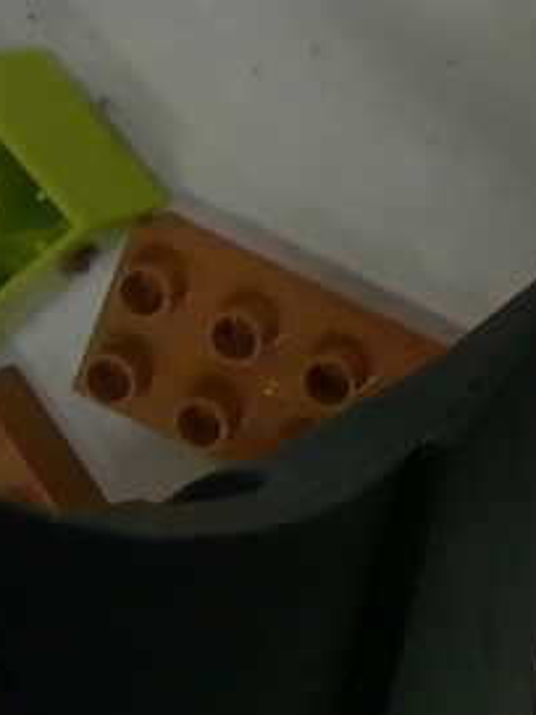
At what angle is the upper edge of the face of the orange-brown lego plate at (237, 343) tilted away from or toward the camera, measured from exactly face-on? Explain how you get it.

Normal (right, down, forward): [-0.45, 0.30, -0.84]
Result: 19° toward

